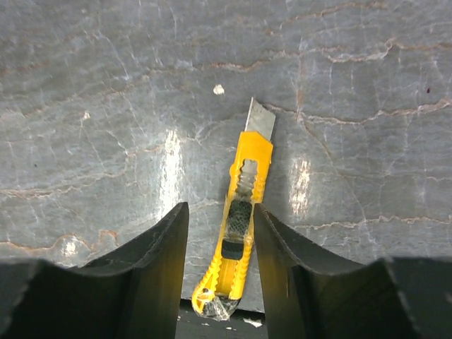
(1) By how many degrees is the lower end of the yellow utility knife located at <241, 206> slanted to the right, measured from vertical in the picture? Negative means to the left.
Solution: -12
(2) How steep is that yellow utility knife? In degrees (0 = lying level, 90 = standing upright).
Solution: 3 degrees
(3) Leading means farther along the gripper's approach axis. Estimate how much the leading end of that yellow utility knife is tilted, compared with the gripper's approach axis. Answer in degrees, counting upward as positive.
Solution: 43
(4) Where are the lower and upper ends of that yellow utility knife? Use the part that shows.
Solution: <216, 320> and <264, 101>
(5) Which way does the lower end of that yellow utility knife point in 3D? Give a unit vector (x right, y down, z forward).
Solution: x=-0.21, y=0.98, z=0.04
